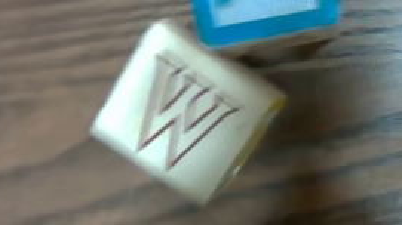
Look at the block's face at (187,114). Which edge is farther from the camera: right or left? Left.
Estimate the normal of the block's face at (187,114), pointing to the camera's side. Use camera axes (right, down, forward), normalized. [-0.27, 0.05, -0.96]
